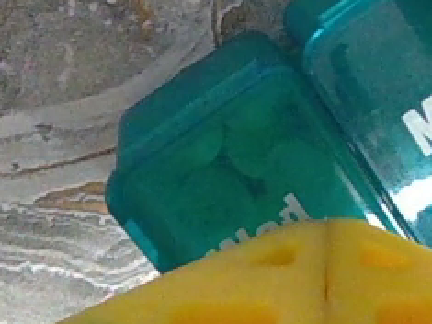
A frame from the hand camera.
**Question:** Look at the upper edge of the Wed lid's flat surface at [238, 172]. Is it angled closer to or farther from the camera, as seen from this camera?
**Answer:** closer

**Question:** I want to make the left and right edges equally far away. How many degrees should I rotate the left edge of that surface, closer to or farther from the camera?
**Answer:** turn it farther from the camera by 6 degrees

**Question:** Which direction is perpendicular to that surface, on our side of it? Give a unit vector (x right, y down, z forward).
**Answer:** (0.08, 0.39, -0.92)

